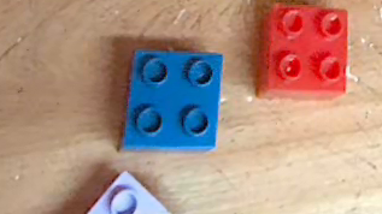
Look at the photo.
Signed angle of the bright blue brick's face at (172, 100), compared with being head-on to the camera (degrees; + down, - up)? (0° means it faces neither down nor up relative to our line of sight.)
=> -6
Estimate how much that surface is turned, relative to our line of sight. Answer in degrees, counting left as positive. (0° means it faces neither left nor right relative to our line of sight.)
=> -3
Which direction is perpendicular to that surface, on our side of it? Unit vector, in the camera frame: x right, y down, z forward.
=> [0.07, -0.10, -0.99]
